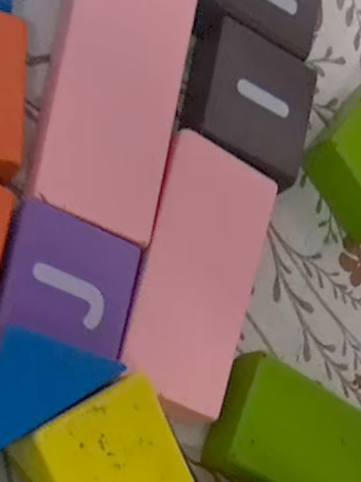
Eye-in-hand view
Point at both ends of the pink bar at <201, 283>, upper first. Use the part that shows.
<233, 140> and <172, 413>
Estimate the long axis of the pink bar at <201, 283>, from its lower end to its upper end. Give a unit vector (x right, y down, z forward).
[0.23, -0.90, 0.37]
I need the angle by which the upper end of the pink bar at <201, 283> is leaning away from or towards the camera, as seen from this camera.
away by 20°
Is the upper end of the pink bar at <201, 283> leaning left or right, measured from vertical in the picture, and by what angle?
right by 13°
